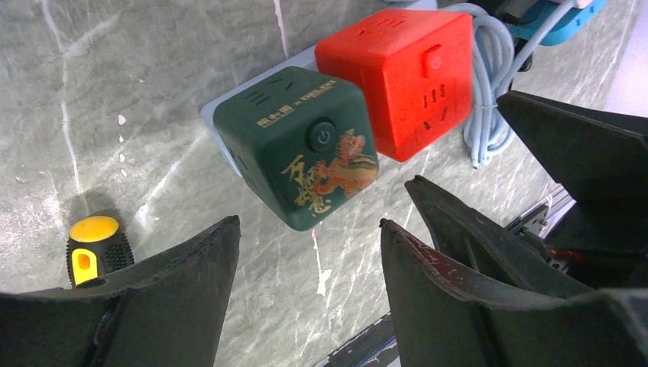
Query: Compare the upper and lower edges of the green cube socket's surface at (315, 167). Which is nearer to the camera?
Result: The upper edge
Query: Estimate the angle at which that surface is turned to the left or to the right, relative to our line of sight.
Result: To the right by 35°
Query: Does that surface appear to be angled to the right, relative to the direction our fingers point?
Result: Yes
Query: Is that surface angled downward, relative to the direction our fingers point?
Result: No
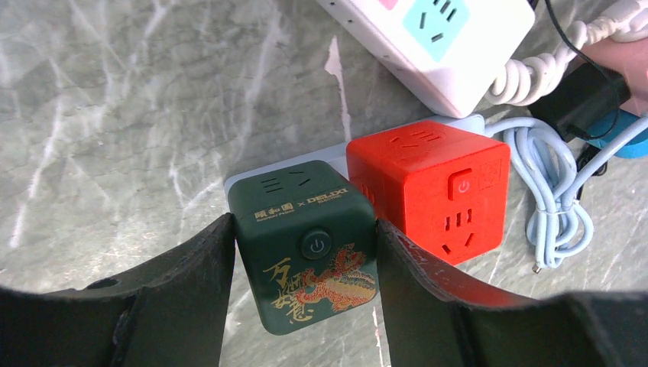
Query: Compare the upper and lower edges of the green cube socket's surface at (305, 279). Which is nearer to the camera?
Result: The upper edge
